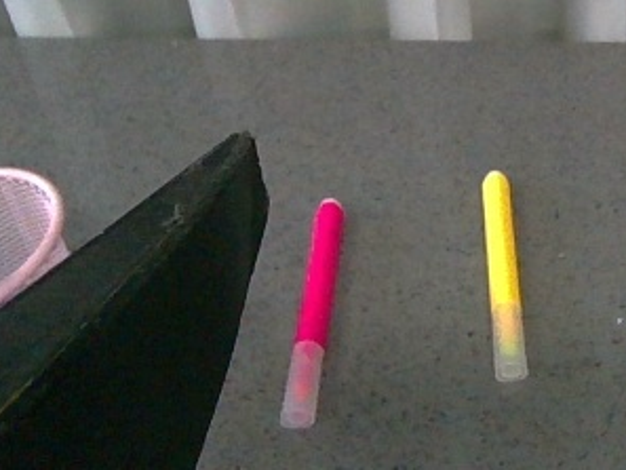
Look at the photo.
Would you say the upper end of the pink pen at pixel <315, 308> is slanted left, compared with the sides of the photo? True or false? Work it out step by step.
Ends: upper <333, 199>; lower <296, 427>
Result: False

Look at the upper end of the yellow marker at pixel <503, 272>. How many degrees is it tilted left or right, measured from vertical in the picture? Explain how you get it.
Ends: upper <493, 171>; lower <513, 380>
Result: 5 deg left

